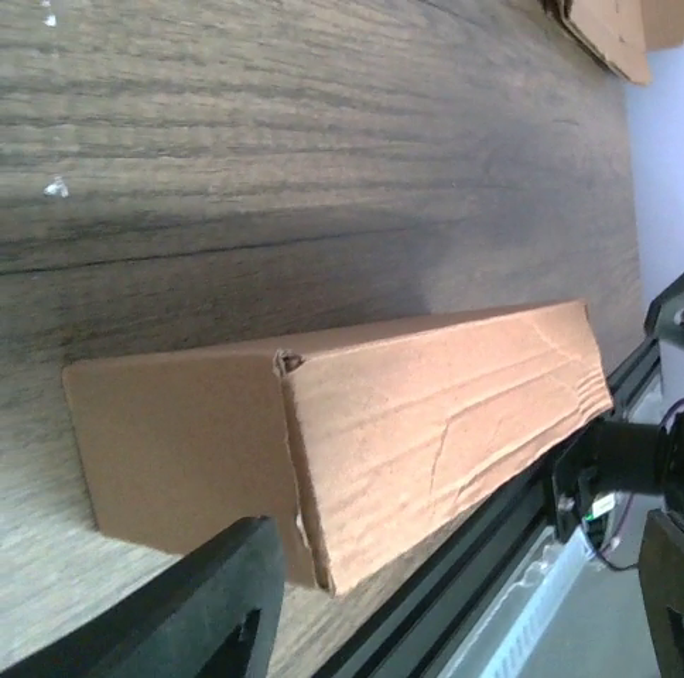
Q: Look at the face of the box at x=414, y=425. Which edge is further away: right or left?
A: Right.
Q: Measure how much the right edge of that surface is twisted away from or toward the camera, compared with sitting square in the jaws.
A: 56° away.
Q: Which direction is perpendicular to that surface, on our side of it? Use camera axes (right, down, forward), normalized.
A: x=0.69, y=-0.14, z=-0.71
